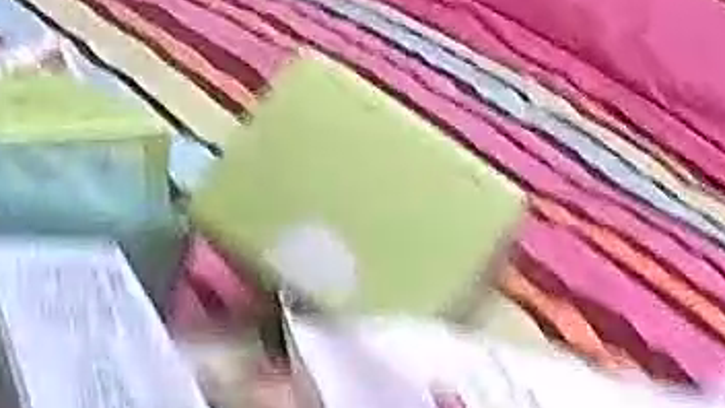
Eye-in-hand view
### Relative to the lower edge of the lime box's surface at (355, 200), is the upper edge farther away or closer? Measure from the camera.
farther away

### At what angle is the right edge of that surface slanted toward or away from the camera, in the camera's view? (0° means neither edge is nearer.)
toward by 6 degrees

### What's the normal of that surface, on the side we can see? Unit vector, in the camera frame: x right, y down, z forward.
x=-0.09, y=-0.29, z=-0.95

